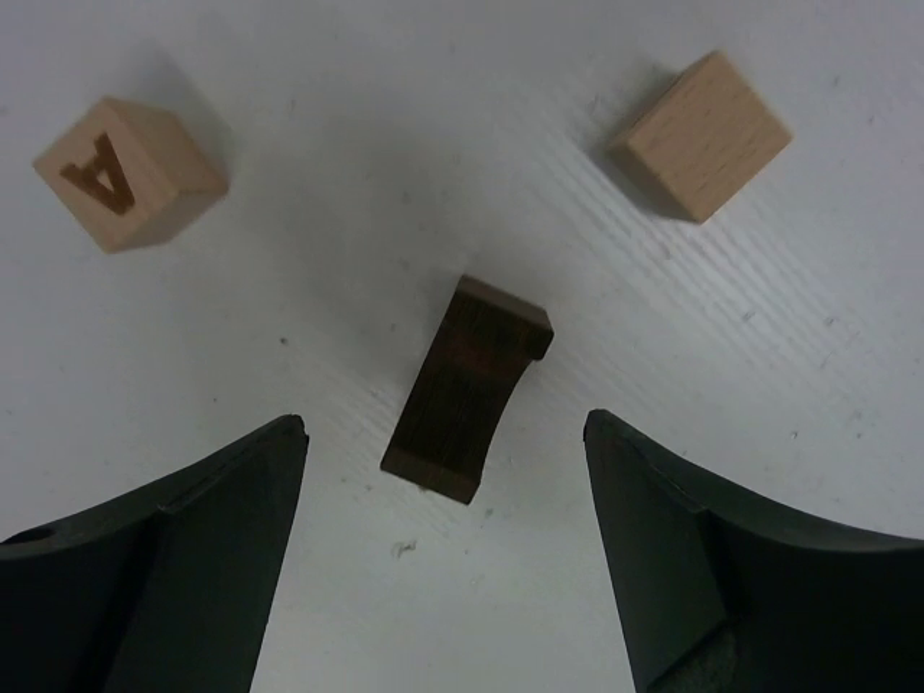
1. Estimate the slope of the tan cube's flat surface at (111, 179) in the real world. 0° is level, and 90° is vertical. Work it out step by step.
Normal (right, down, forward): x=-0.04, y=0.32, z=-0.95
Up: x=-0.06, y=0.28, z=-0.96
Result: 3 degrees
